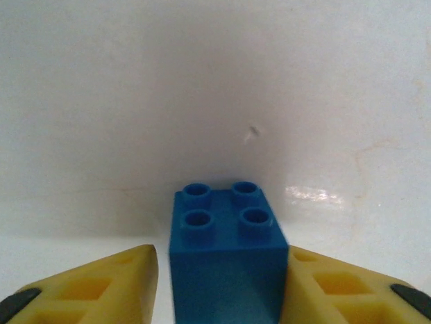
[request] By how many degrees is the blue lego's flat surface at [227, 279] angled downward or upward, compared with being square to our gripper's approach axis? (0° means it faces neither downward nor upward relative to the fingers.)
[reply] upward by 4°
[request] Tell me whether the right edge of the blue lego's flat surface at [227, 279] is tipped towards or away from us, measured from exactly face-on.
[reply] away from us
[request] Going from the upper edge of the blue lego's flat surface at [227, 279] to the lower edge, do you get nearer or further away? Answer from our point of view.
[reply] further away
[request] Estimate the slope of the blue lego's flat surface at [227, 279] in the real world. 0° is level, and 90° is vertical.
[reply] 1°
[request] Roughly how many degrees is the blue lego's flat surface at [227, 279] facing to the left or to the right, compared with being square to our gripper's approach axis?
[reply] to the right by 5°
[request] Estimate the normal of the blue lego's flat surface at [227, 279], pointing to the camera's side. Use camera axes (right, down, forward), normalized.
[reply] (0.10, 0.39, -0.92)
